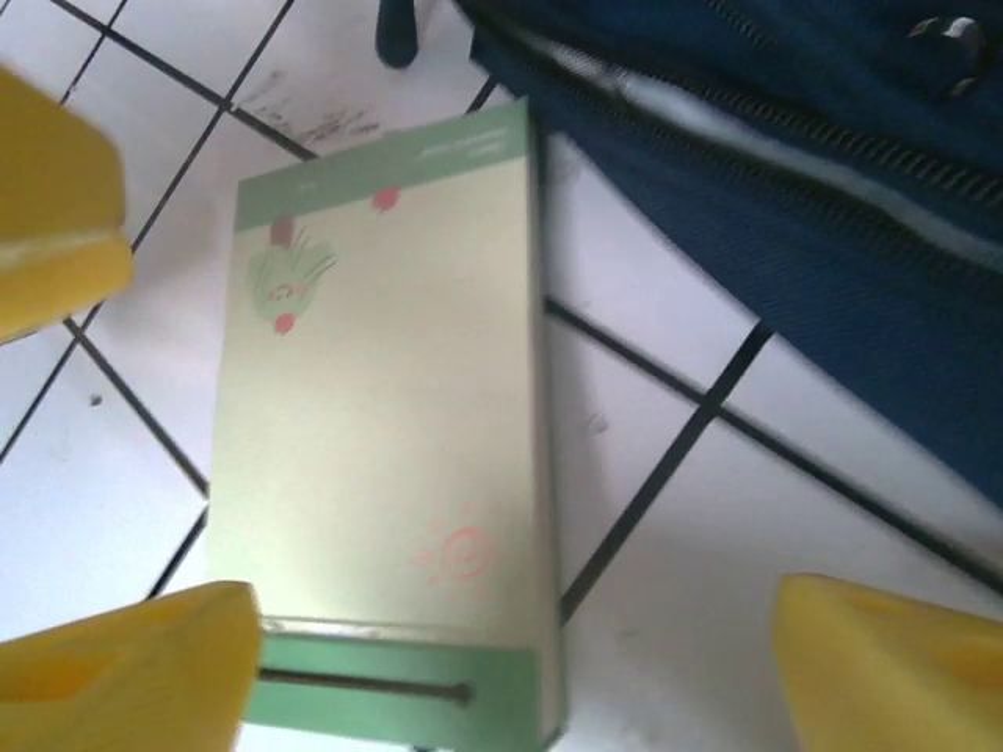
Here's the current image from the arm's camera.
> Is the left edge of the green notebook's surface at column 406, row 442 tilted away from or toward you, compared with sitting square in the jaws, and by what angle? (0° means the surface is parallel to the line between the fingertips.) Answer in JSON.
{"direction": "away", "degrees": 23}
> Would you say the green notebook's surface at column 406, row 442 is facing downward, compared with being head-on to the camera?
No.
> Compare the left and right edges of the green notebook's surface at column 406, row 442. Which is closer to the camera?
The right edge.
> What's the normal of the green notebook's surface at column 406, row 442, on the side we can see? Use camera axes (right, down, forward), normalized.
(-0.40, -0.22, -0.89)
